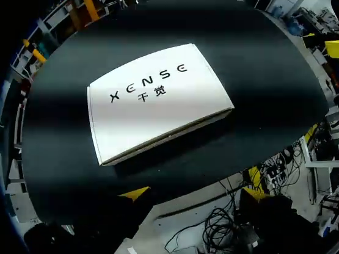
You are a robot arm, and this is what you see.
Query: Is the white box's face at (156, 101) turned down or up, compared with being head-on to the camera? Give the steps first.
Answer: Normal (right, down, forward): x=-0.10, y=-0.27, z=-0.96
Result: Up
